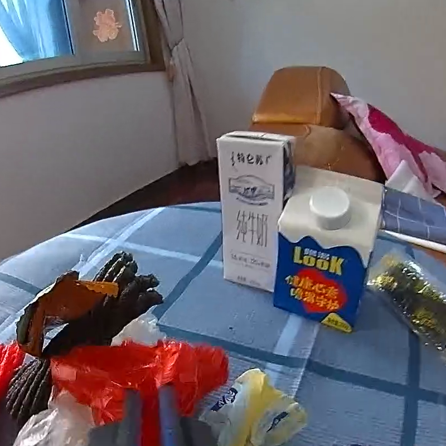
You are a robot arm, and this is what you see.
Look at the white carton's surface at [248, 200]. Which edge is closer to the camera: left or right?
right
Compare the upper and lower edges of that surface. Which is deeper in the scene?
lower
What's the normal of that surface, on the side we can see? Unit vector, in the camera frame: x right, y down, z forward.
x=-0.45, y=0.38, z=-0.81
